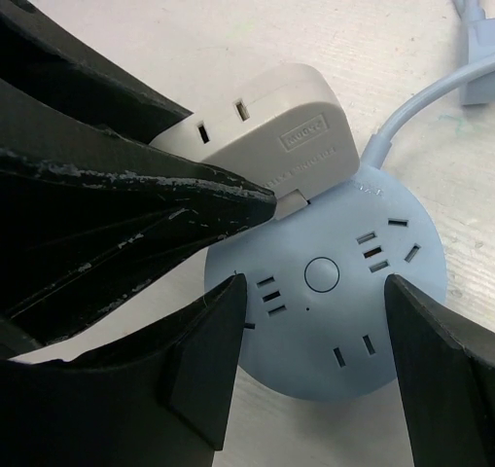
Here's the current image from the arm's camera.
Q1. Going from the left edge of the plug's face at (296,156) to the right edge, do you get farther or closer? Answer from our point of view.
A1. Farther

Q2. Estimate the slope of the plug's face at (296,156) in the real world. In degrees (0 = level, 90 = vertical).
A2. 82°

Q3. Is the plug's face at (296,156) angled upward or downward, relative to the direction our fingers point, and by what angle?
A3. Down by 13°

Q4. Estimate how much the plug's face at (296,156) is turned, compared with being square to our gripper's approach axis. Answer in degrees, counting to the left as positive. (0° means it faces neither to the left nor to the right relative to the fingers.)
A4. -24

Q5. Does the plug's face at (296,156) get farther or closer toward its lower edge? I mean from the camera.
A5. Farther

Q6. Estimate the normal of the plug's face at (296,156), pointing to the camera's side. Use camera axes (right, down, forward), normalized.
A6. (0.32, 0.81, -0.49)

